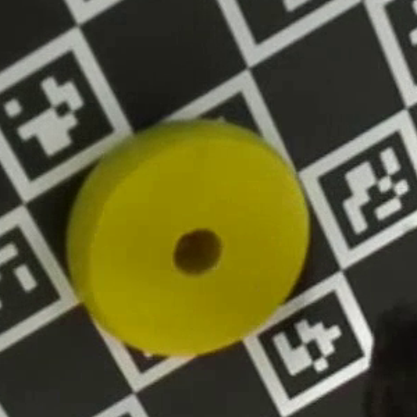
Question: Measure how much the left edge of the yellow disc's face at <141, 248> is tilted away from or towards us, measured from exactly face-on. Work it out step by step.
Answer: Normal (right, down, forward): (0.40, 0.31, -0.86)
Result: towards by 21 deg

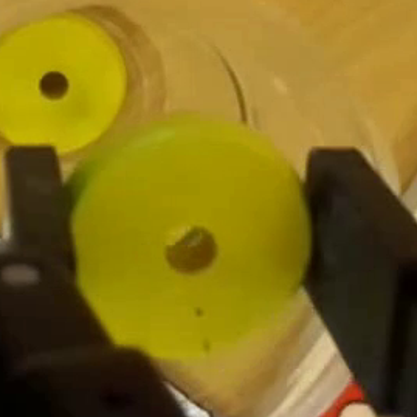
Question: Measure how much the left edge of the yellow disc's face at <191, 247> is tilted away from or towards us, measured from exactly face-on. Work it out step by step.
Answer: Normal (right, down, forward): (0.18, 0.30, -0.94)
Result: towards by 10 deg

